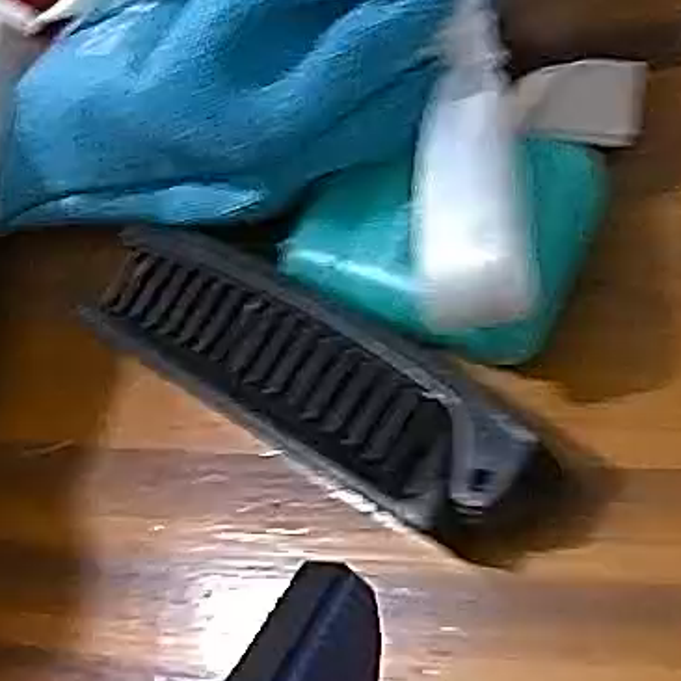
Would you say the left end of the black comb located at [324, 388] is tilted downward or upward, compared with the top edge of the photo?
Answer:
Up.
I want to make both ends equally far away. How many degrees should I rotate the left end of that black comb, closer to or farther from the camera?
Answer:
Turn it 37° closer to the camera.
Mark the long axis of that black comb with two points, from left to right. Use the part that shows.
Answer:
[115, 252] and [539, 517]
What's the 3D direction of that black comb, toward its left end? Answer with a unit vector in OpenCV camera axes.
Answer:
(-0.71, -0.41, 0.58)
